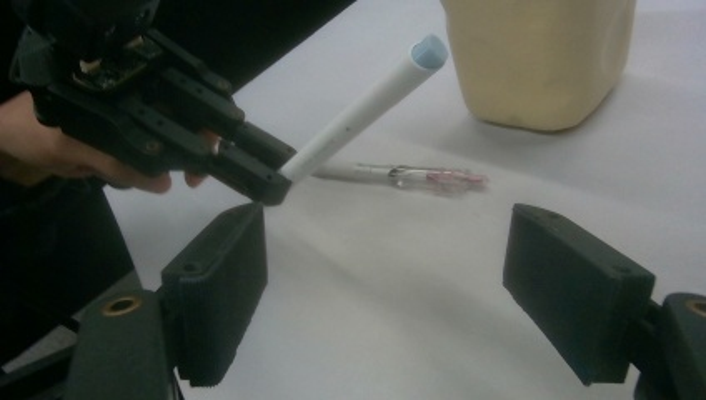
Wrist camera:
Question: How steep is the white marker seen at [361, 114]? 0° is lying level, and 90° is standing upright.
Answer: 29°

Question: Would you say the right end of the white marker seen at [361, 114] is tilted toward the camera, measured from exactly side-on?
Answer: yes

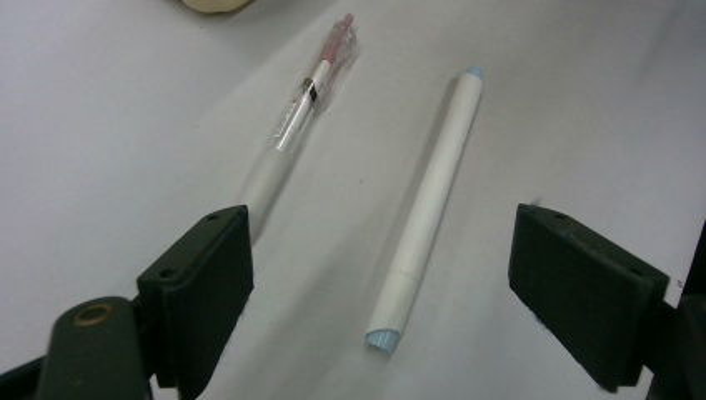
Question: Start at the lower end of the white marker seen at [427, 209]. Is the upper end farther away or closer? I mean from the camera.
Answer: farther away

